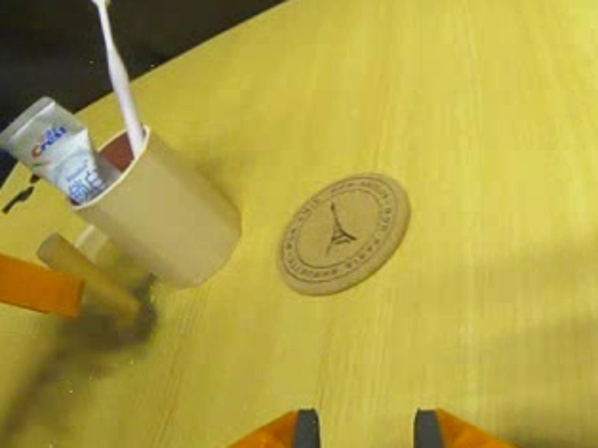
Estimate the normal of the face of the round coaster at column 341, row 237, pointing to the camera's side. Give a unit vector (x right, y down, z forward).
[-0.59, -0.57, -0.58]

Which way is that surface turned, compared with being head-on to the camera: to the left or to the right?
Left.

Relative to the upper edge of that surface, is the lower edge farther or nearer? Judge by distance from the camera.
Nearer.

